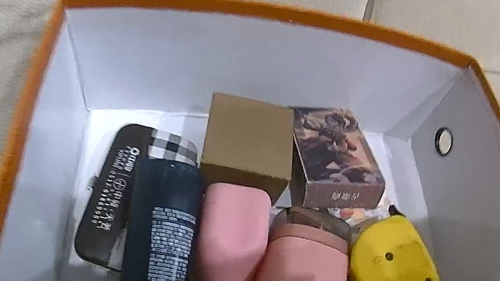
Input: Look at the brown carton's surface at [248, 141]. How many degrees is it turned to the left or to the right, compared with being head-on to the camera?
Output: Right by 13 degrees.
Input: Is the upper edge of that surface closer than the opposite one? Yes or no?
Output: No.
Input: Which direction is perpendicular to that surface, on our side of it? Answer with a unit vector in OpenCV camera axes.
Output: x=0.20, y=-0.51, z=-0.84
